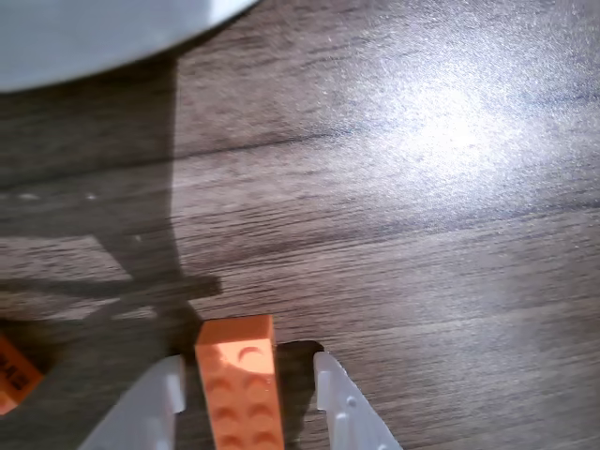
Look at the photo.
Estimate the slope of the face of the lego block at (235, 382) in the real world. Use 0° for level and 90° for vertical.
3 deg
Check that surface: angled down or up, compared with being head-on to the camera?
down
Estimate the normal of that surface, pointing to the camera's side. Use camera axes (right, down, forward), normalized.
(0.09, 0.14, -0.99)
